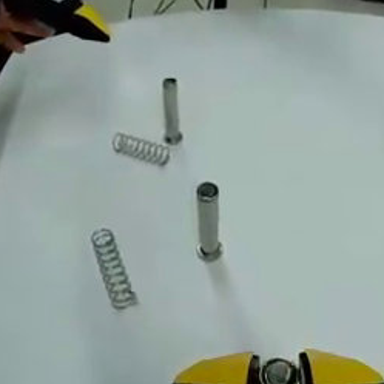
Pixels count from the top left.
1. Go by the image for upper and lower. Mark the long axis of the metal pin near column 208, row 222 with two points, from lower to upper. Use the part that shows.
column 209, row 261 and column 207, row 182
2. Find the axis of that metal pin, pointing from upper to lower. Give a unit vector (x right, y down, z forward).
x=0.05, y=0.68, z=0.73
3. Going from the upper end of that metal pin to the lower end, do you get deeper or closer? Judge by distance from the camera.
Deeper.
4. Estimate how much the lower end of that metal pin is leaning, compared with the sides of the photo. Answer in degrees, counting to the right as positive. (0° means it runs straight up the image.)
2
